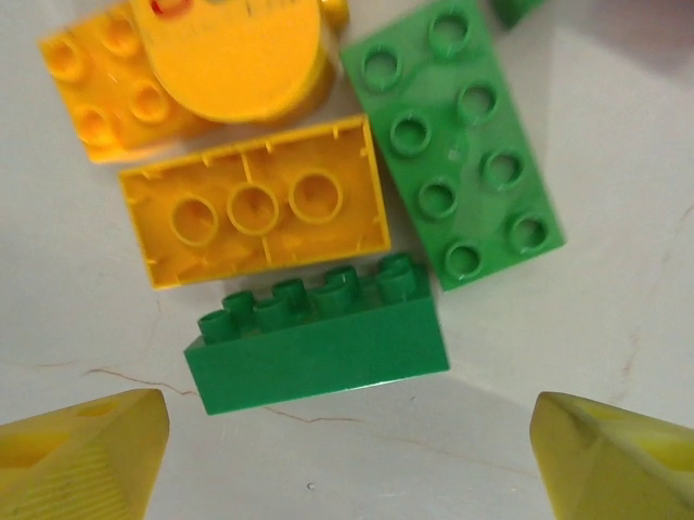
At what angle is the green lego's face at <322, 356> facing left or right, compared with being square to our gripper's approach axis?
7° left.
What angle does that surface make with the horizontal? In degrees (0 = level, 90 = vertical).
1°.
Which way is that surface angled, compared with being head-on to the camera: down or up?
Down.
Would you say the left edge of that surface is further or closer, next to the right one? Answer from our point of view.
Further.
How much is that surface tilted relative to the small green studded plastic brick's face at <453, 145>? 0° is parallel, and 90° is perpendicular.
1°.
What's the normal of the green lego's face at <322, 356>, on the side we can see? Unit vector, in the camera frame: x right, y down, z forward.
[-0.12, 0.23, -0.97]
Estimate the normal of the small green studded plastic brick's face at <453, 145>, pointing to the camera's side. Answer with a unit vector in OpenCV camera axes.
[-0.12, 0.24, -0.96]
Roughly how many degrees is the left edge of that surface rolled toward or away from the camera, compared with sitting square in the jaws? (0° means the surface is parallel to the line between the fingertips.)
7° away from the camera.
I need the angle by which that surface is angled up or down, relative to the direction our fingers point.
13° up.
